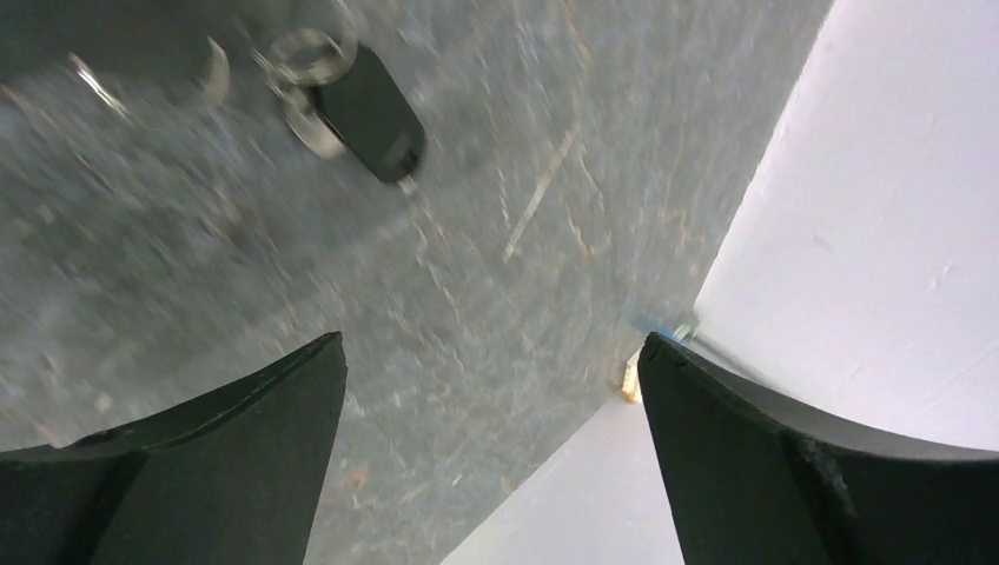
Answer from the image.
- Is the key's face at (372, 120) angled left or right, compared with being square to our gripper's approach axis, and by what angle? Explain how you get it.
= Normal (right, down, forward): (0.71, 0.50, -0.50)
Fingers: (0.00, -0.77, 0.63)
Result: Right by 45 degrees
